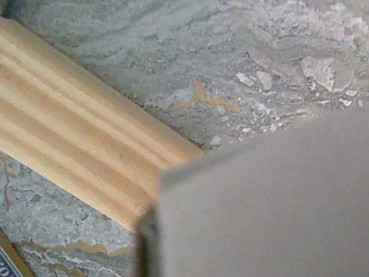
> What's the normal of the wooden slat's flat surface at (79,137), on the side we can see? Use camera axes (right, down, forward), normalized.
x=-0.30, y=0.12, z=-0.95
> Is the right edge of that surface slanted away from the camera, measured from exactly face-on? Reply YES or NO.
NO
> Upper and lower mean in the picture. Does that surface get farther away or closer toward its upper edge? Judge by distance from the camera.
Closer
